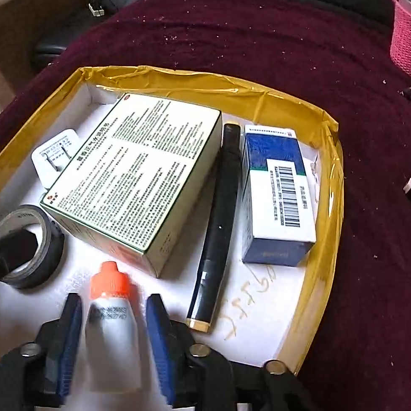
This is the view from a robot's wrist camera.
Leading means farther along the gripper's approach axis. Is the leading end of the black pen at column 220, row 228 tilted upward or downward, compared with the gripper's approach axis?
Up
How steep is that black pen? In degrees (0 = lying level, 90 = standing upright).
4 degrees
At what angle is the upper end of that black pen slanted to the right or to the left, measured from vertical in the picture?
Right by 10 degrees
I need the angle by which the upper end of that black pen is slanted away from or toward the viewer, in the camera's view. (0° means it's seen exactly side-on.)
Away by 27 degrees
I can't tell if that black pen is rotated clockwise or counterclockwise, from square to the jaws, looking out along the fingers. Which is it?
CW
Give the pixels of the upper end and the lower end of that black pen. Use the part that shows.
column 233, row 123 and column 195, row 331
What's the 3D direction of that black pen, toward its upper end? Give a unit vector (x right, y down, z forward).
[0.18, -0.88, 0.45]
